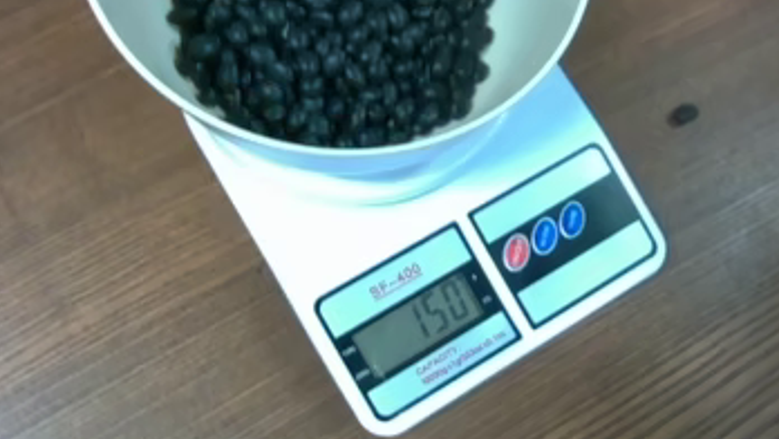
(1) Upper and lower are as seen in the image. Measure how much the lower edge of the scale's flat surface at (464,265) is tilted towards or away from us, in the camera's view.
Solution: 7 deg towards
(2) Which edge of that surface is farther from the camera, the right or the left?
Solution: Right
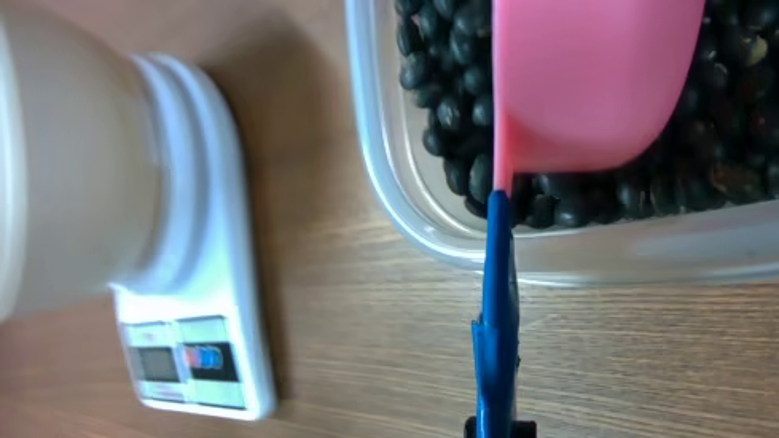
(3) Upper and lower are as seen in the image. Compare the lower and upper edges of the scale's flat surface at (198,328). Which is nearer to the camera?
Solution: Upper
